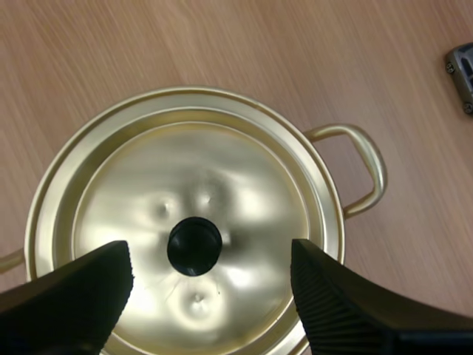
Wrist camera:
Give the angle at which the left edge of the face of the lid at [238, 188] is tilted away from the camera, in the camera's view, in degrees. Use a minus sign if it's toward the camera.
-3
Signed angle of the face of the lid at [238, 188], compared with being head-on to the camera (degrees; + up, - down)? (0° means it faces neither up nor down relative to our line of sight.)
4
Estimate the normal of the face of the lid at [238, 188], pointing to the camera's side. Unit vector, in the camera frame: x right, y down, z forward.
x=0.05, y=-0.10, z=-0.99
